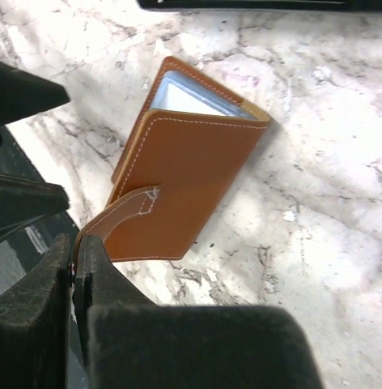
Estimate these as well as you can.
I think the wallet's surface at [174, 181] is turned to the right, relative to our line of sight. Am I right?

Yes.

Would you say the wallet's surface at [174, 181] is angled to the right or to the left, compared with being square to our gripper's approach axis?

Right.

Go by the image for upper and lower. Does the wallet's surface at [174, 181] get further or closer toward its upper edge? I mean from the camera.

Closer.

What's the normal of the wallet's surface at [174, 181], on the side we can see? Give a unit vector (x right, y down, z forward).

x=0.48, y=0.66, z=-0.58

